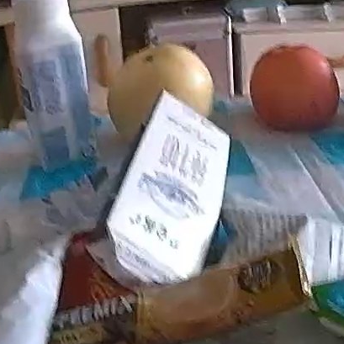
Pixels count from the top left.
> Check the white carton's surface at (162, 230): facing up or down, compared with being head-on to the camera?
up
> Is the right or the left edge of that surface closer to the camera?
the left edge
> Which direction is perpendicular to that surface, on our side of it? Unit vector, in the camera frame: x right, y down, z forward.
x=0.54, y=-0.54, z=-0.64
